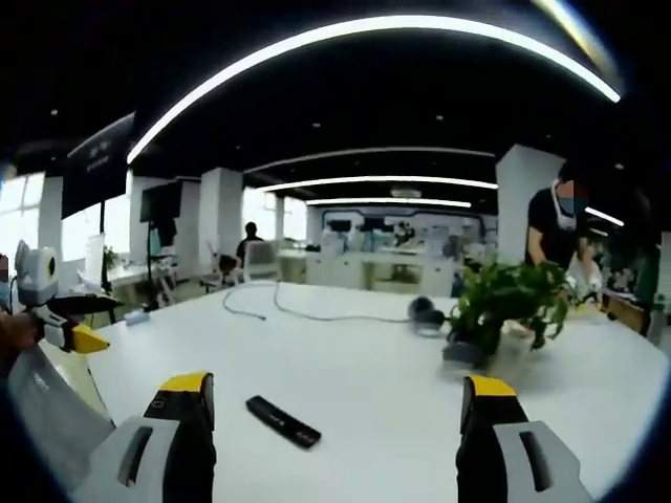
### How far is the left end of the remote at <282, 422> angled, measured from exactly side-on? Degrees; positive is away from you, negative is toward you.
31

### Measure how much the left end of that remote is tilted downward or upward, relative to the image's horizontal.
up by 33°

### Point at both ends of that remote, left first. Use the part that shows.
<248, 399> and <316, 443>

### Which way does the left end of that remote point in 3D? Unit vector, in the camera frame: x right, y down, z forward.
(-0.84, -0.07, 0.54)

